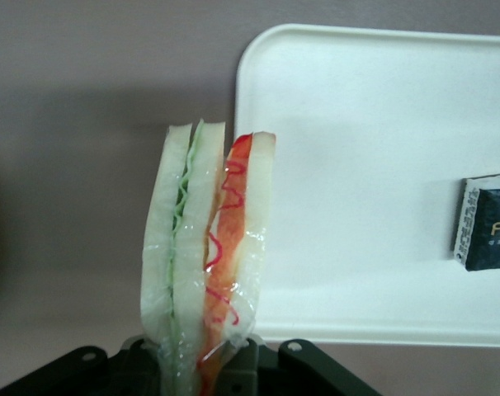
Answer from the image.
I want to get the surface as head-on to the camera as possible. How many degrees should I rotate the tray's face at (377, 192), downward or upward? turn it upward by 22°
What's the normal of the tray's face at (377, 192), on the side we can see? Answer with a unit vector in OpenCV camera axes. (0.05, 0.37, -0.93)
